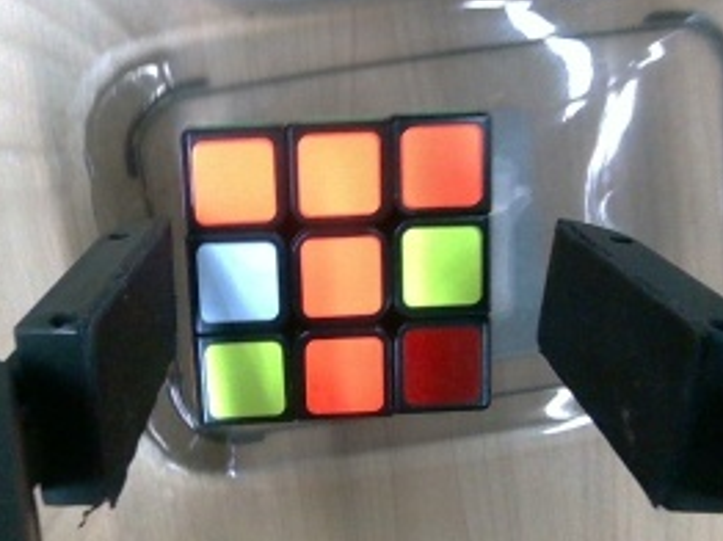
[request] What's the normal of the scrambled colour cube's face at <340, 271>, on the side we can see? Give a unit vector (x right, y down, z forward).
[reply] x=0.11, y=0.19, z=-0.98
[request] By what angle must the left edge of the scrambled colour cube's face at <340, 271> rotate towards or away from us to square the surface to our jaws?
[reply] 0 degrees
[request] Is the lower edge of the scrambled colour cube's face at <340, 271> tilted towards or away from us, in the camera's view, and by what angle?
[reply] 11 degrees away
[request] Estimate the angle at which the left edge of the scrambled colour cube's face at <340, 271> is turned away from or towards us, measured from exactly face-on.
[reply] 4 degrees towards
